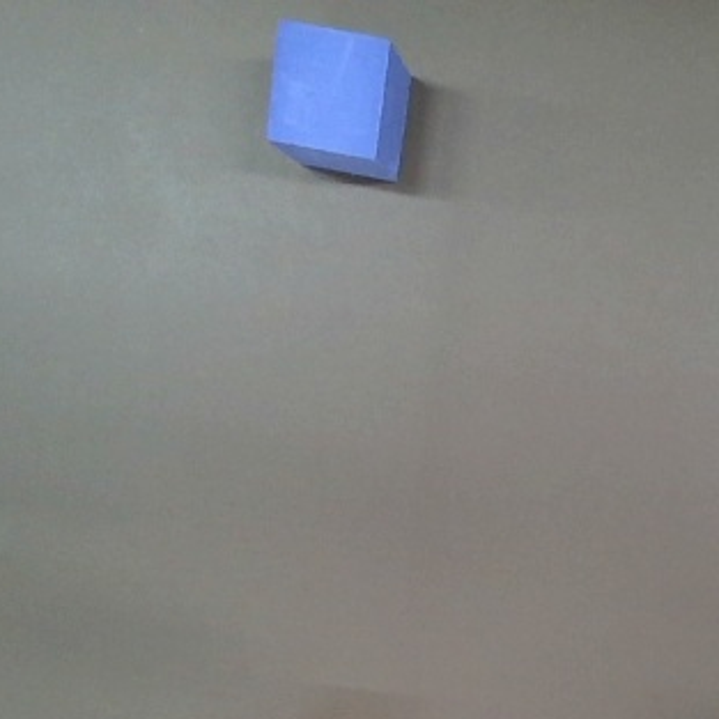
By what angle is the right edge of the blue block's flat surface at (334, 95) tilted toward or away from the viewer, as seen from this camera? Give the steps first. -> Normal (right, down, forward): [-0.20, 0.05, -0.98]
Result: 13 deg toward the viewer
